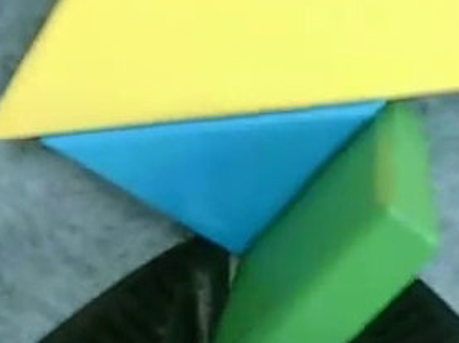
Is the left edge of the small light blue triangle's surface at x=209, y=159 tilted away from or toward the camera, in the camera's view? Away
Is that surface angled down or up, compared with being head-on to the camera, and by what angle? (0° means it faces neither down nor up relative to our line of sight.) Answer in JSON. {"direction": "down", "degrees": 35}
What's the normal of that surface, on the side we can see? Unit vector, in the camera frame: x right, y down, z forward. x=-0.14, y=0.57, z=-0.81
